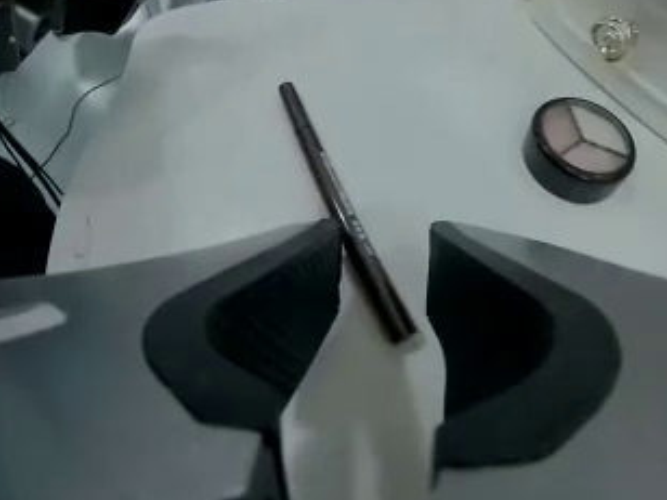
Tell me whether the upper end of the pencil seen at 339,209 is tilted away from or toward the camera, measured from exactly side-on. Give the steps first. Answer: Ends: upper 285,83; lower 407,340
Axis, lower to upper (right, down, forward): [-0.38, -0.85, 0.36]
Result: away from the camera
